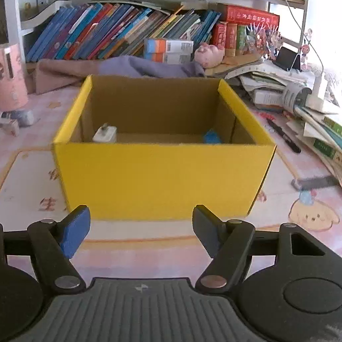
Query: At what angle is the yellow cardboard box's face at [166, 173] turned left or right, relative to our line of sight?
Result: 8° right.
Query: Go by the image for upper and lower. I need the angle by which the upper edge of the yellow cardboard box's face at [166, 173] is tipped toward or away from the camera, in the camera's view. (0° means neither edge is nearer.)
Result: 42° toward.
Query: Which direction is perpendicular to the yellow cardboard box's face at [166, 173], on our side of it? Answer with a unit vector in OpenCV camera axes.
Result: [0.12, 0.65, -0.75]
